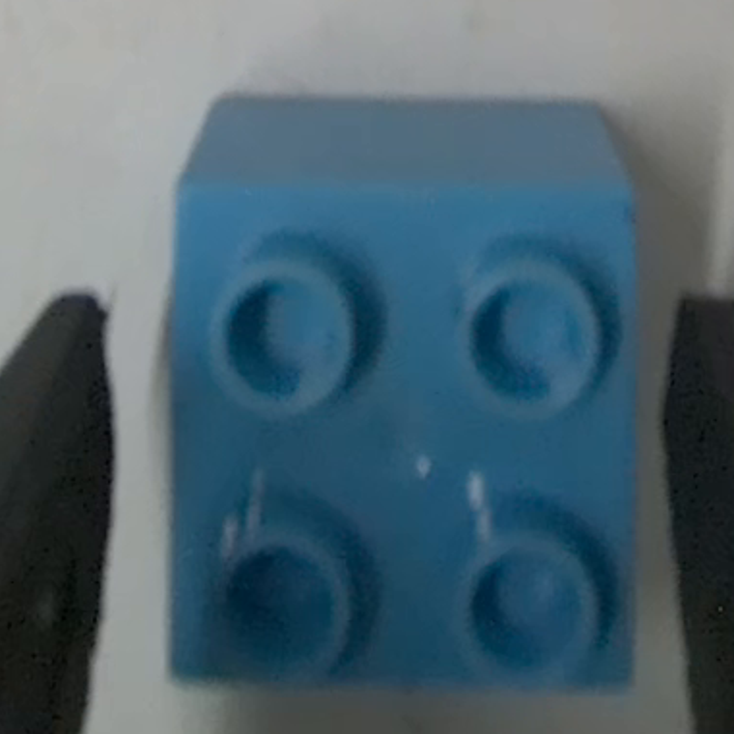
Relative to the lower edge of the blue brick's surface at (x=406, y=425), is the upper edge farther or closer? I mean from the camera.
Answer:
Closer.
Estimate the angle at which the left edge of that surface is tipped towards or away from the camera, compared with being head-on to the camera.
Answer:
0°.
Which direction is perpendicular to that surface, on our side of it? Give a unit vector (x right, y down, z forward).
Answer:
x=-0.03, y=0.38, z=-0.93
